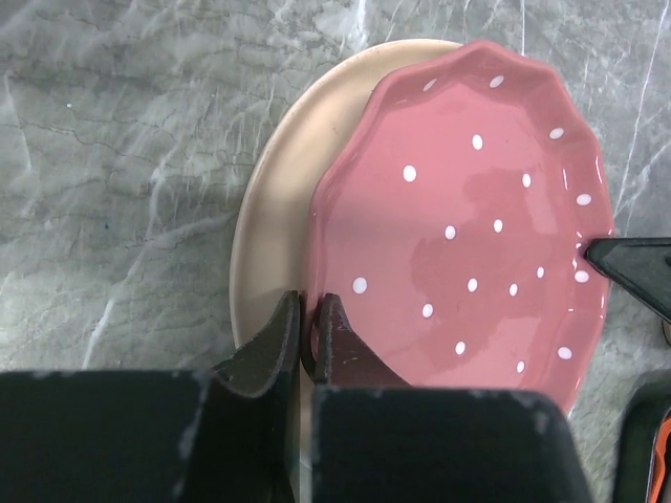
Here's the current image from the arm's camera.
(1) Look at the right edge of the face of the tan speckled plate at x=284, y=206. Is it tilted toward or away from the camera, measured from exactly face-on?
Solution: away
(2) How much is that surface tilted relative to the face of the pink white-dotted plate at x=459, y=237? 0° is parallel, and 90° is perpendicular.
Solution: 4°
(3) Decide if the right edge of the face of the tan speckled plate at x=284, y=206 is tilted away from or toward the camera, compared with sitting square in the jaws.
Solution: away
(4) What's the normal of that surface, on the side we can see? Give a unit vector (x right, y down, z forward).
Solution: (0.45, 0.06, -0.89)
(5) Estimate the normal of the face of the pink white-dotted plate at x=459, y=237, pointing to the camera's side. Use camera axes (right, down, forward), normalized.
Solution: (0.49, 0.09, -0.86)
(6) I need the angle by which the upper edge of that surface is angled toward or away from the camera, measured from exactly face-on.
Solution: toward by 6°
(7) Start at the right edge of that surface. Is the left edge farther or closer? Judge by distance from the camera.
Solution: closer
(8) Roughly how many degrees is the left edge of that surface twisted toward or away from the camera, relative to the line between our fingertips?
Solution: toward by 30°
